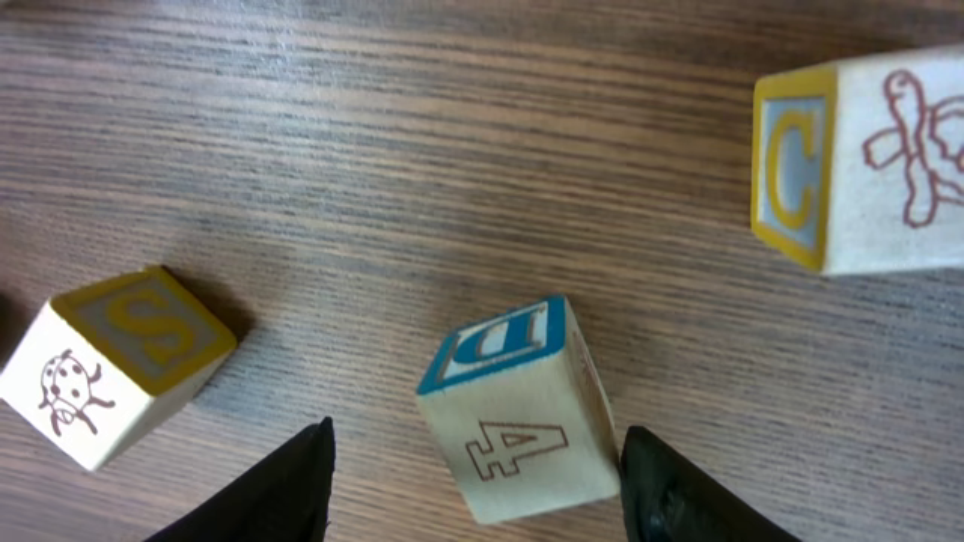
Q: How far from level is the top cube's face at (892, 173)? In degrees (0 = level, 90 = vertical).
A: 1 degree
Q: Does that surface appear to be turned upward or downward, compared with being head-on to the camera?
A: down
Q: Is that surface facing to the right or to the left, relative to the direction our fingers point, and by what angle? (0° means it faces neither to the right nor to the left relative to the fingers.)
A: 8 degrees left
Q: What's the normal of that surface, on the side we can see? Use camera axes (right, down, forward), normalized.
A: x=-0.14, y=0.28, z=-0.95
